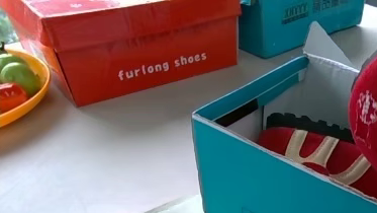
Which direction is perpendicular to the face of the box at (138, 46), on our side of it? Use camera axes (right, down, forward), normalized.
x=0.47, y=0.50, z=-0.72
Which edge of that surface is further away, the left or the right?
The right edge.
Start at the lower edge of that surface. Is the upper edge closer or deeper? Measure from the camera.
Closer.
